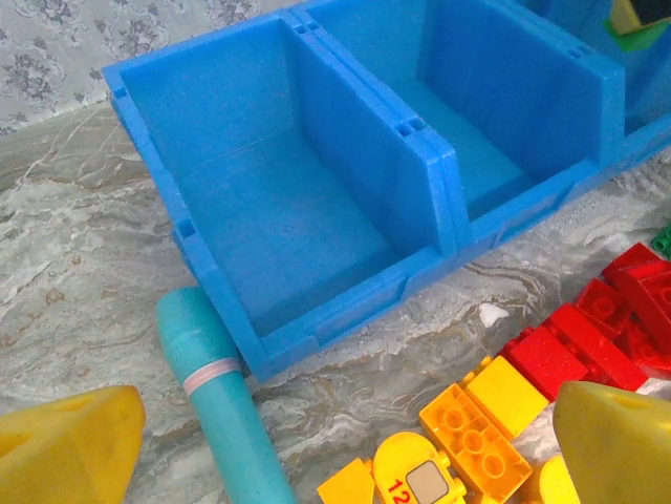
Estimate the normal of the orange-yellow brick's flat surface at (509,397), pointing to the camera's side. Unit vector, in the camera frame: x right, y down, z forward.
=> (-0.06, -0.51, -0.86)
